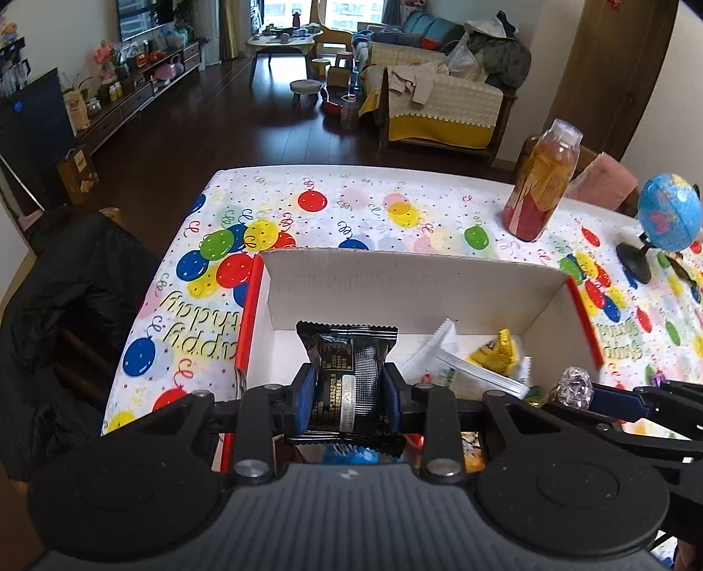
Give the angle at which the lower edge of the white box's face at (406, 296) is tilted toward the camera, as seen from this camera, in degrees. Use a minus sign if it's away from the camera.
-50
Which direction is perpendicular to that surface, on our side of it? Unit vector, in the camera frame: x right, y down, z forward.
(0.02, 0.73, -0.68)
